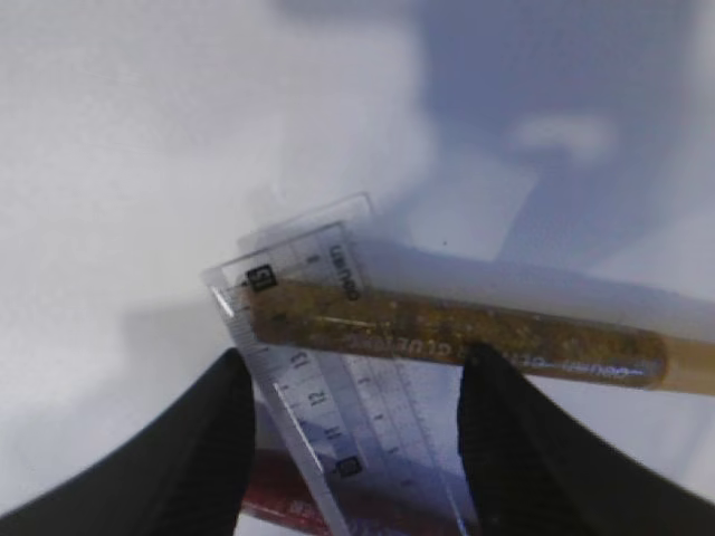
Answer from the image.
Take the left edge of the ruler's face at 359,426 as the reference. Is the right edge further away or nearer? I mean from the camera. Further away
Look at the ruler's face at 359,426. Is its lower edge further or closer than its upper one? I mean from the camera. Further
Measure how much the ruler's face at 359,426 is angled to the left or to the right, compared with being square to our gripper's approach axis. To the right by 17°
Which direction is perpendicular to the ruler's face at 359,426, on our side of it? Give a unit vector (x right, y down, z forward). x=0.31, y=0.24, z=-0.92
